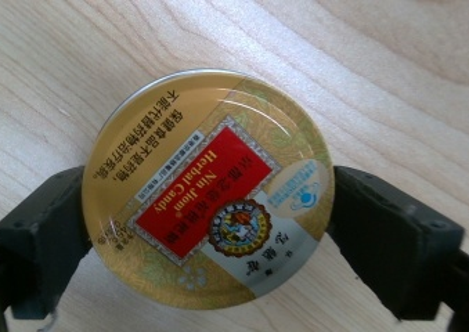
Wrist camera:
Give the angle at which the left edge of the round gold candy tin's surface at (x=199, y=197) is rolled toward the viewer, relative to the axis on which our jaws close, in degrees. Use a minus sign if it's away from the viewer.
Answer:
2
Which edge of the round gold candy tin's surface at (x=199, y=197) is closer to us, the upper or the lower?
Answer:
upper
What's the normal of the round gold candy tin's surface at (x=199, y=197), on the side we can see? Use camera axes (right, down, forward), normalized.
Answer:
[0.19, 0.27, -0.94]
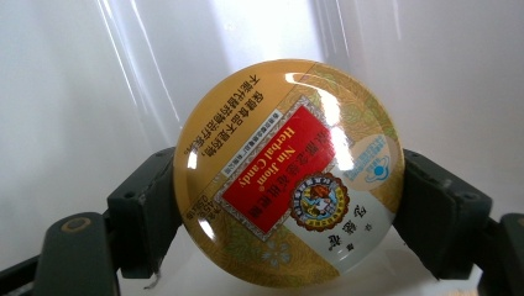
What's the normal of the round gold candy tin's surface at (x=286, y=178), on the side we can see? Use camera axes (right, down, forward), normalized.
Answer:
[0.03, 0.14, -0.99]
